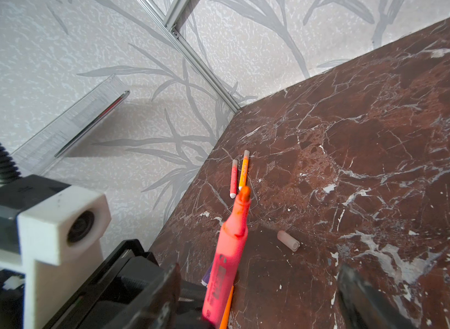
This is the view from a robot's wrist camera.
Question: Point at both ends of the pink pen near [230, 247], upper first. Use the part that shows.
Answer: [247, 186] and [208, 326]

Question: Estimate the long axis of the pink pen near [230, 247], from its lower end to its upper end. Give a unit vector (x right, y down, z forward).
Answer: x=0.22, y=-0.91, z=-0.36

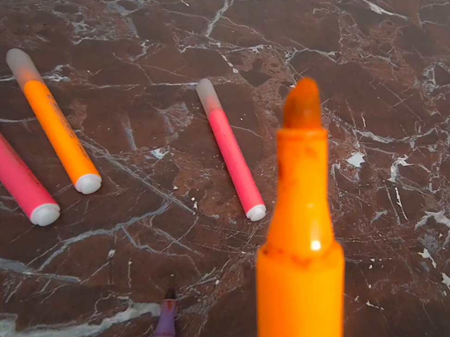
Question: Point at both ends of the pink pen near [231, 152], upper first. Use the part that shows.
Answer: [201, 79] and [259, 220]

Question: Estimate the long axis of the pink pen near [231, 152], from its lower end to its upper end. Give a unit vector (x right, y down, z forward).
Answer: x=-0.31, y=-0.78, z=0.54

